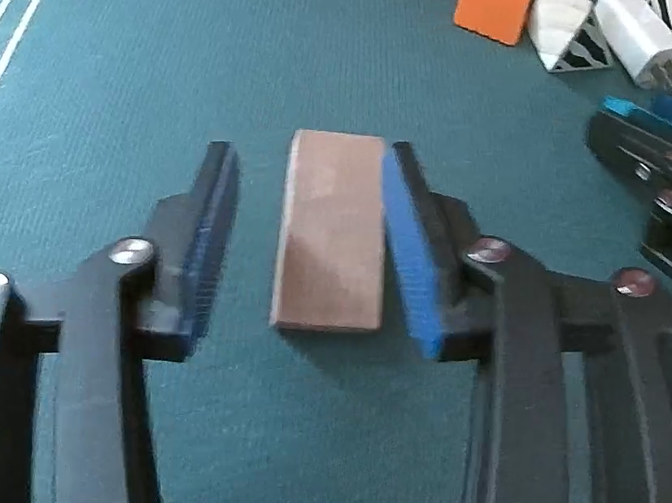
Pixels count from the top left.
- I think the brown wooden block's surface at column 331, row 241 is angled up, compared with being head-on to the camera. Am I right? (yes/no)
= yes
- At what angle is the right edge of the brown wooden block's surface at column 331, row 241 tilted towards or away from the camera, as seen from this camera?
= away from the camera by 8 degrees
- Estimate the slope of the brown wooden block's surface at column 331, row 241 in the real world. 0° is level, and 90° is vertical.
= 2 degrees
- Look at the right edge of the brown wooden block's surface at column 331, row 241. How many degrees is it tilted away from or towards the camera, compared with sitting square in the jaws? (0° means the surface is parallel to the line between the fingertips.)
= away from the camera by 5 degrees
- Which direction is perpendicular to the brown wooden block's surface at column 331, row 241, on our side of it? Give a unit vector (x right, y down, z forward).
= x=0.14, y=-0.27, z=-0.95
